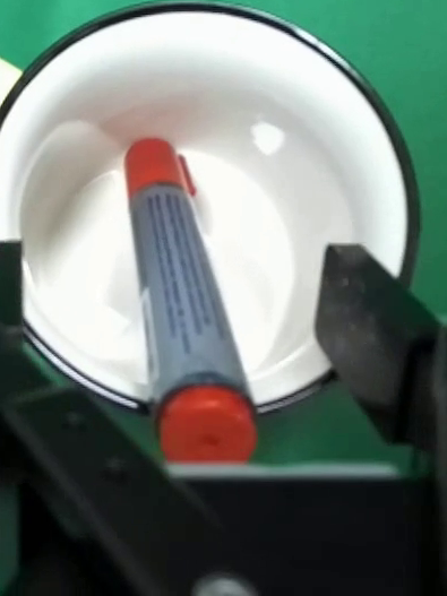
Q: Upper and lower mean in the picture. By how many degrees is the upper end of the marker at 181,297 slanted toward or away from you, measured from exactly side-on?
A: Away from me by 52°.
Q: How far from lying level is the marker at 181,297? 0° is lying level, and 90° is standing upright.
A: 40°.
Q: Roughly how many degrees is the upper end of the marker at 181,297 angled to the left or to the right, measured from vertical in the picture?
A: To the left by 11°.
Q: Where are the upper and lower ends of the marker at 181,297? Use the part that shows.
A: 149,137 and 214,468
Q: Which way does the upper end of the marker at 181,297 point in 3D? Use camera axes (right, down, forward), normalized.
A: x=-0.15, y=-0.63, z=0.76
